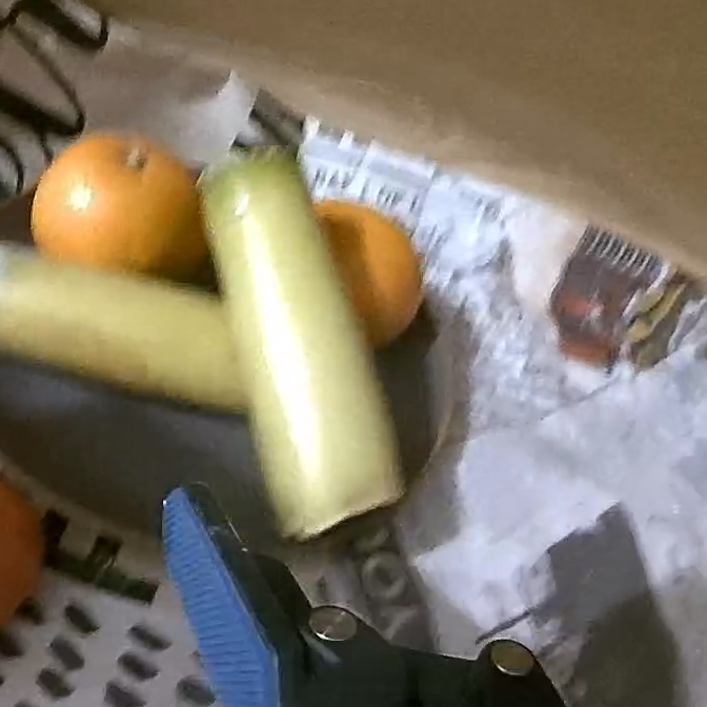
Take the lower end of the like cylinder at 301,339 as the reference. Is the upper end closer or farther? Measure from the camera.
farther
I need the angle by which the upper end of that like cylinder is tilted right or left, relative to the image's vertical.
14° left
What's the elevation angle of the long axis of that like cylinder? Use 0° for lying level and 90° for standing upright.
23°
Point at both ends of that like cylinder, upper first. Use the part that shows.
244,152 and 341,530
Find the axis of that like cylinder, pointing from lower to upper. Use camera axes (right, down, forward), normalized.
(-0.27, -0.94, 0.23)
